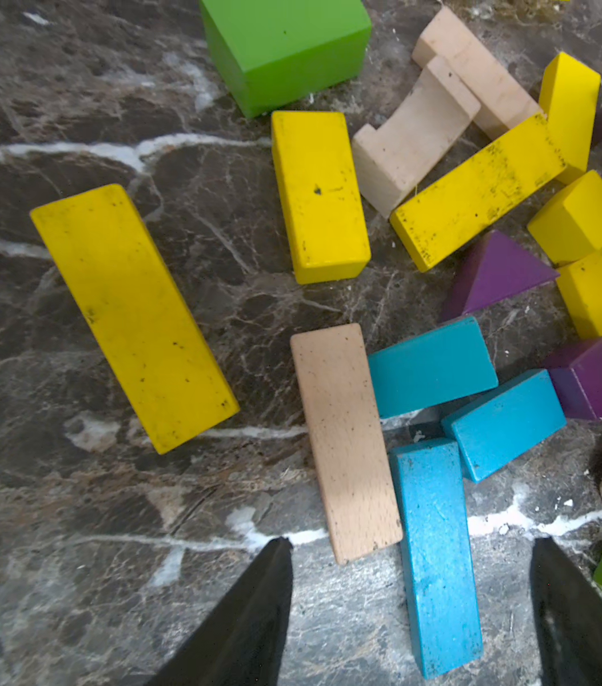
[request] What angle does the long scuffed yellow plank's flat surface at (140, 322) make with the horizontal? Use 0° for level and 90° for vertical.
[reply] 0°
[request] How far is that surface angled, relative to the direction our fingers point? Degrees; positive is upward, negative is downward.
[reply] 32
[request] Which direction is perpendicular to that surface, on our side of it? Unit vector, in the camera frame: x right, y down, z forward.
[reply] (0.06, -0.09, -0.99)
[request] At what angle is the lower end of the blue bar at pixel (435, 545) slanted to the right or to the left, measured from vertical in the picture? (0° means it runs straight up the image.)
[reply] to the right by 7°
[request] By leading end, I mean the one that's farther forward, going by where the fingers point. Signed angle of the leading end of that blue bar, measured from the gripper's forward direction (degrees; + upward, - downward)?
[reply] 61
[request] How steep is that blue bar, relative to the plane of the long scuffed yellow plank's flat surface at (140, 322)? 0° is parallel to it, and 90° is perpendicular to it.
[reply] 1°
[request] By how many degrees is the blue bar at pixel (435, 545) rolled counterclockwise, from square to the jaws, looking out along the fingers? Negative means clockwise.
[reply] 8
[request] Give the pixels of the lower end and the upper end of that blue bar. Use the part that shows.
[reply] (451, 675) and (422, 441)
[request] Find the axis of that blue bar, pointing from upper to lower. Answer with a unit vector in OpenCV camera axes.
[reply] (0.12, 0.99, -0.07)
